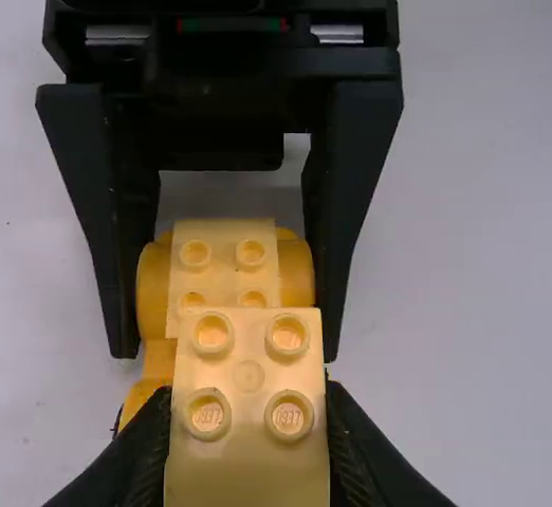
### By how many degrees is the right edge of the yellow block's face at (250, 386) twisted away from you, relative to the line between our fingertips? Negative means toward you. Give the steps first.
Normal (right, down, forward): (0.04, -0.47, -0.88)
Line between the fingertips: (1.00, -0.01, 0.07)
Result: -1

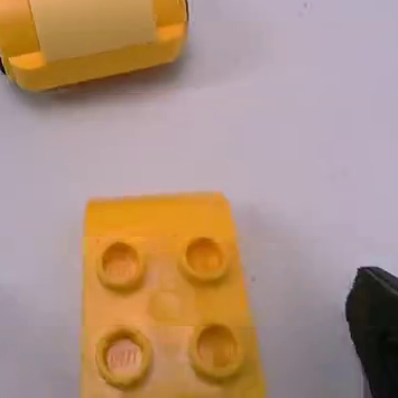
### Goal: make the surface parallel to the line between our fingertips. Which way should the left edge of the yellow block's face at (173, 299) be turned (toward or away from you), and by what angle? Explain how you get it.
Normal (right, down, forward): (0.07, -0.49, -0.87)
Line between the fingertips: (0.99, -0.02, 0.11)
Result: Turn it 1 deg toward me.

